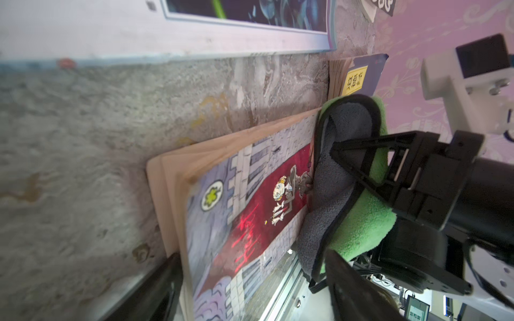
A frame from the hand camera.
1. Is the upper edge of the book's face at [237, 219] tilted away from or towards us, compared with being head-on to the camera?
towards
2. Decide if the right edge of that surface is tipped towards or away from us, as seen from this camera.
away
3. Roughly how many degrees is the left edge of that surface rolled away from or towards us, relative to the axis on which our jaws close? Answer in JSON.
{"direction": "towards", "degrees": 52}
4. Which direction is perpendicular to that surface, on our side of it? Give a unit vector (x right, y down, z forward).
x=0.79, y=0.25, z=-0.56
